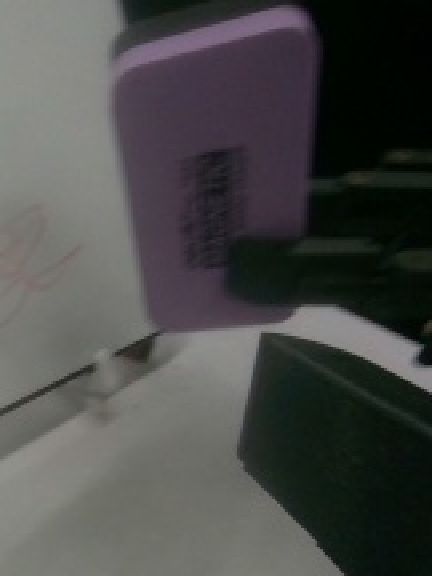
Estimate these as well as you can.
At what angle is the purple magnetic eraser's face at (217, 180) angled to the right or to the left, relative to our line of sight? right by 12 degrees
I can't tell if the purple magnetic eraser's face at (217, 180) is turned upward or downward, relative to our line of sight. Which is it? down
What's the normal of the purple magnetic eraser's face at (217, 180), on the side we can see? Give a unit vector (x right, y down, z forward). (0.16, 0.62, -0.77)
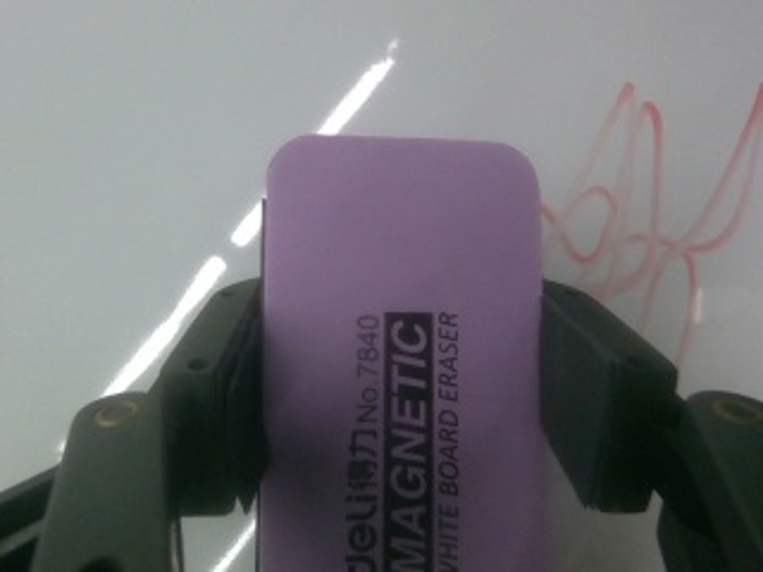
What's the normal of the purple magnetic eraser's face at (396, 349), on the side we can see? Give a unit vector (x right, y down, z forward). (0.09, -0.09, -0.99)
